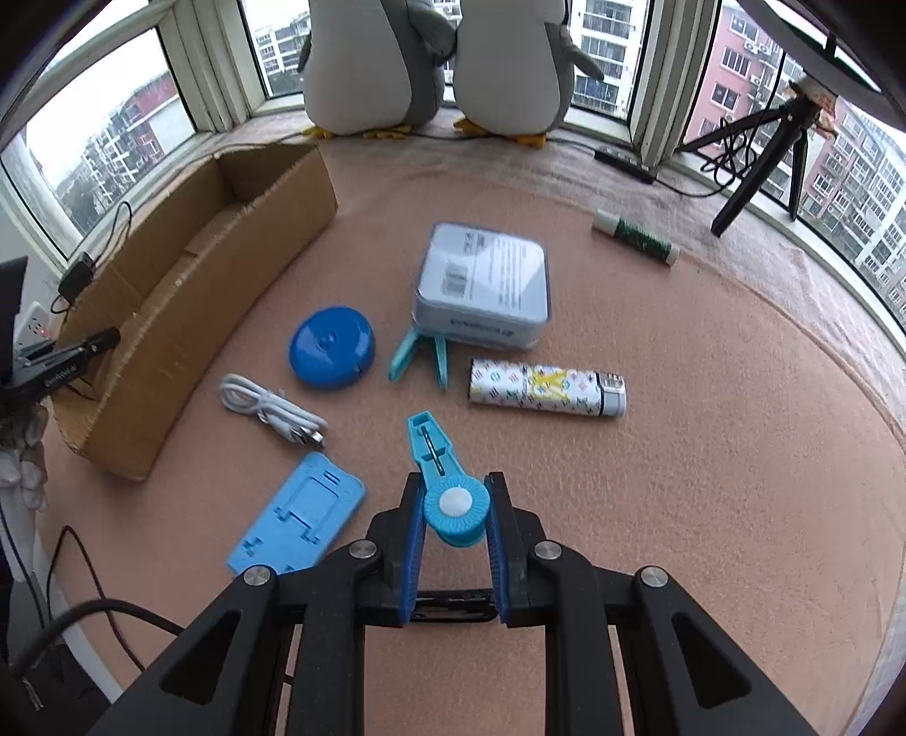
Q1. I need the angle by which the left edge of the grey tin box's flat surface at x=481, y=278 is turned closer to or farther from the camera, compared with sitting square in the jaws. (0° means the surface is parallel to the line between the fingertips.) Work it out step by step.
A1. Normal (right, down, forward): (0.13, -0.50, -0.86)
Line between the fingertips: (1.00, 0.00, 0.00)
Result: 8° closer

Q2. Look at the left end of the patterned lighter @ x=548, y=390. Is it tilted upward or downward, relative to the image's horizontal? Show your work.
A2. Ends: left x=468, y=378; right x=627, y=403
Result: up

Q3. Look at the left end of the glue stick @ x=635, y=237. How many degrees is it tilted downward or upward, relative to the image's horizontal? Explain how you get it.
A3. Ends: left x=594, y=217; right x=675, y=260
Result: 28° up

